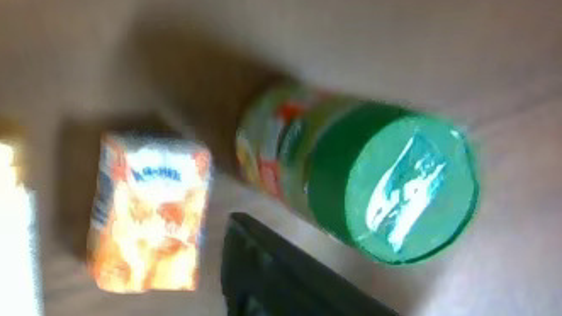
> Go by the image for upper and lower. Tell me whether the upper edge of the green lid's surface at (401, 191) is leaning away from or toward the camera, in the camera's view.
Toward the camera
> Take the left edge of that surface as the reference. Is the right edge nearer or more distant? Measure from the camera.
More distant
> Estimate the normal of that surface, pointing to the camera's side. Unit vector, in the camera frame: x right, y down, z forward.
(0.56, 0.27, -0.79)
